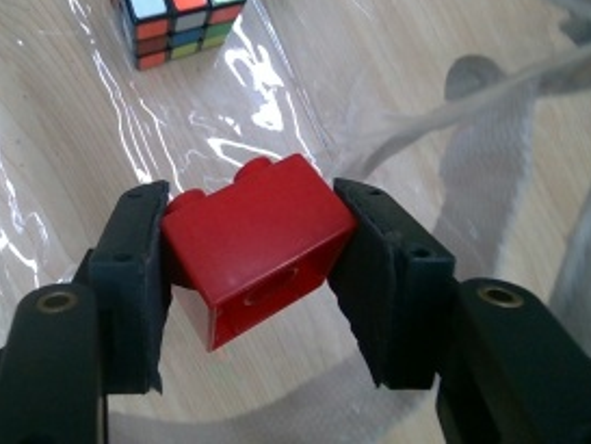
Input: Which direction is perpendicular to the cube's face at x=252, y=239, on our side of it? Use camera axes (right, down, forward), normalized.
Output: (0.19, -0.46, -0.87)
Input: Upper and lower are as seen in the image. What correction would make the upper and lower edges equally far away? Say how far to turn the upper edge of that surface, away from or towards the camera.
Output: Turn it towards the camera by 25°
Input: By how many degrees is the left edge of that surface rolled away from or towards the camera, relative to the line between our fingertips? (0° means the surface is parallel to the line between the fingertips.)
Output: Towards the camera by 2°
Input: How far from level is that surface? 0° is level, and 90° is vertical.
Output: 27°
